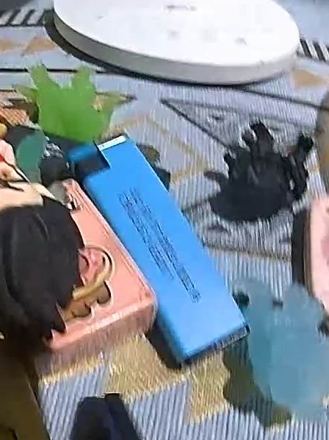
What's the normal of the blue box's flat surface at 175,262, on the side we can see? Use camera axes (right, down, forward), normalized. x=0.15, y=-0.47, z=-0.87
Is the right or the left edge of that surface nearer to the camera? Left
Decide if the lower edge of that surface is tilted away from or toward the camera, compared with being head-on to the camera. Toward
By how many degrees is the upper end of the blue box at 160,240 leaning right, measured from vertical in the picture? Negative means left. -32
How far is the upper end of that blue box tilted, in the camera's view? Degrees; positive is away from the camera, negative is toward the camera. 20
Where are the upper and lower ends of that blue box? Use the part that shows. 91,136 and 221,348
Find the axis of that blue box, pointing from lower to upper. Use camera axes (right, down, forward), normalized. x=-0.51, y=-0.79, z=0.34
